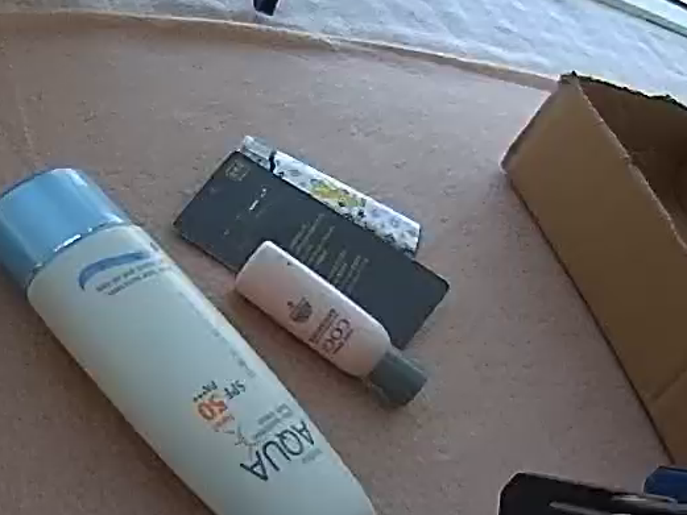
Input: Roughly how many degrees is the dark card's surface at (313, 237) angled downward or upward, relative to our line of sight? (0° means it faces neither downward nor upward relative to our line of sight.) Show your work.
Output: Normal (right, down, forward): (0.38, -0.55, -0.75)
Result: 37° up.
